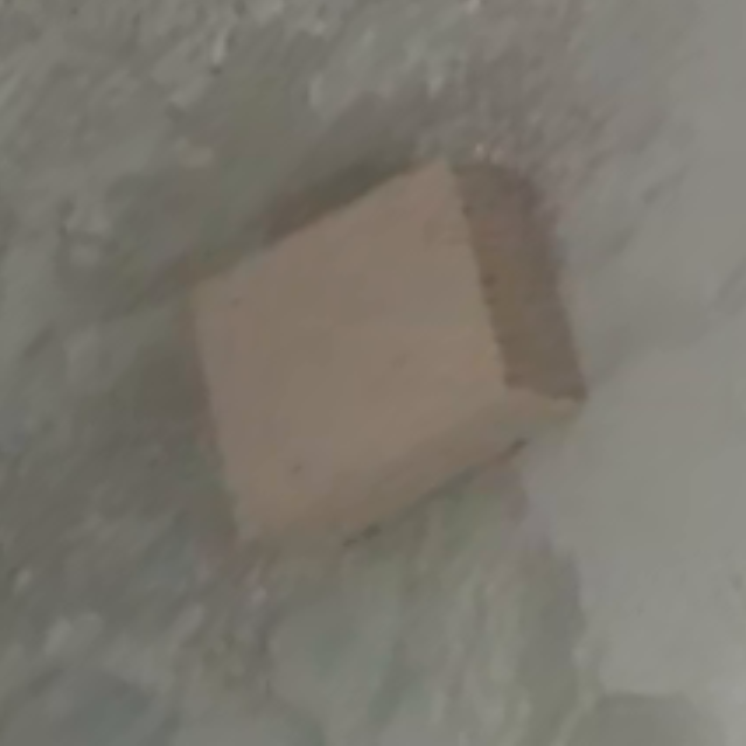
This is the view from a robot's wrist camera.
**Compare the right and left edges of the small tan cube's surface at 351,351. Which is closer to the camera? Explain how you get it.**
Normal (right, down, forward): [-0.46, -0.12, -0.88]
Result: right

